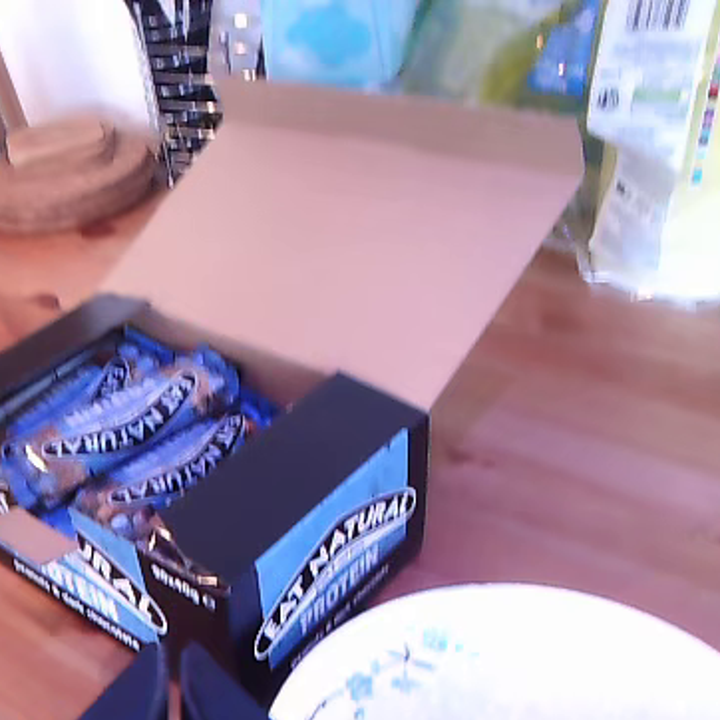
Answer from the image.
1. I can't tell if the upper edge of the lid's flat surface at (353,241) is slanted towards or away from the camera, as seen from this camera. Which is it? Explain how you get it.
Normal (right, down, forward): [-0.29, -0.56, -0.78]
Result: Away from the camera
